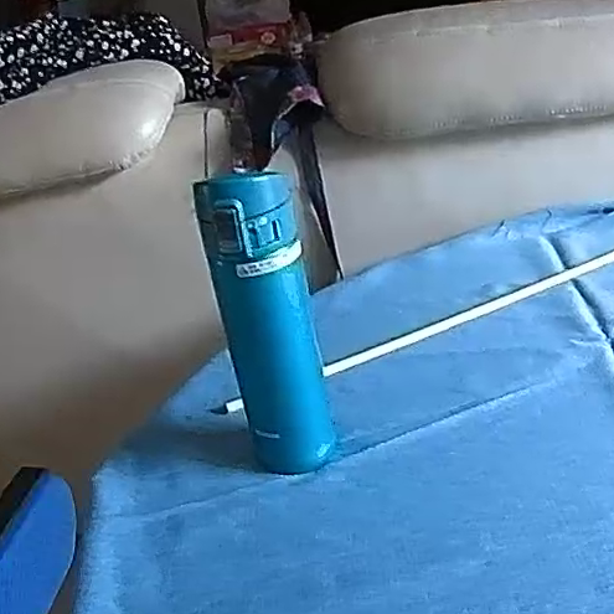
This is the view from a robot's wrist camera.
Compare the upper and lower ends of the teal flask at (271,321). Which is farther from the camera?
The lower end.

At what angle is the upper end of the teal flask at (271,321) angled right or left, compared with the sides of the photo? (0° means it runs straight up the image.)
12° left.

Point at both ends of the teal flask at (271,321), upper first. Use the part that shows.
(239,169) and (306,473)

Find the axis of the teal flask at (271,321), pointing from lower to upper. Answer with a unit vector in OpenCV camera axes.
(-0.16, -0.87, -0.47)

